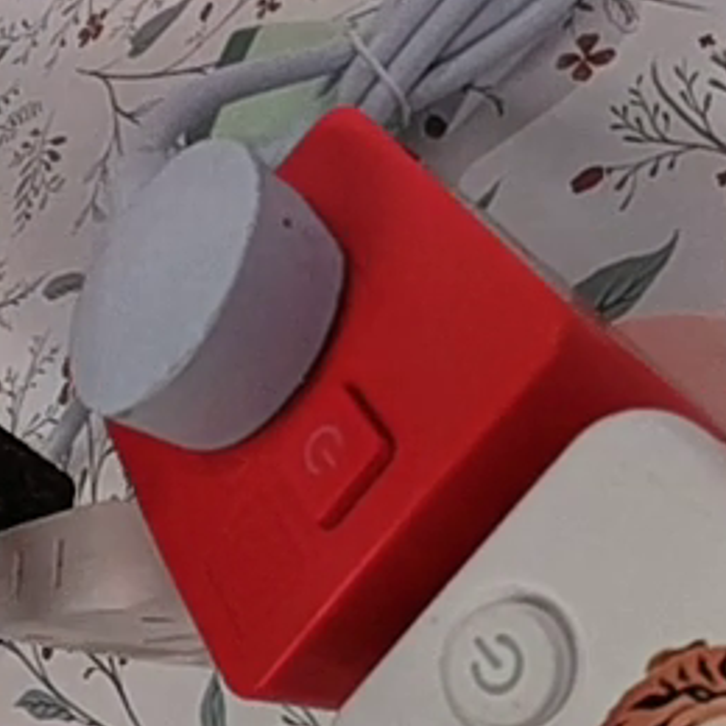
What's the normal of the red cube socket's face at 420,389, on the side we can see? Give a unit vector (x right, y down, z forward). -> (-0.61, -0.33, -0.72)
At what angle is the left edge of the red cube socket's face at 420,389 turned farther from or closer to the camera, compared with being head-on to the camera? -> 37° farther
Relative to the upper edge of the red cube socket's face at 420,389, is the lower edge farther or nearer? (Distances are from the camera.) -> Nearer
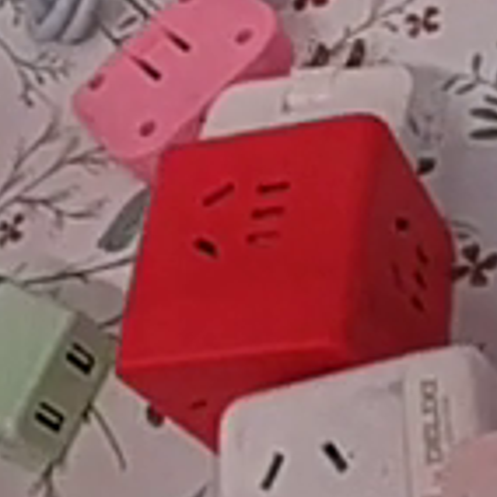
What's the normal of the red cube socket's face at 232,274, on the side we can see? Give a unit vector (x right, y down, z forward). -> (-0.44, -0.51, -0.74)
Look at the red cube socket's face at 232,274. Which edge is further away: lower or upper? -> Upper
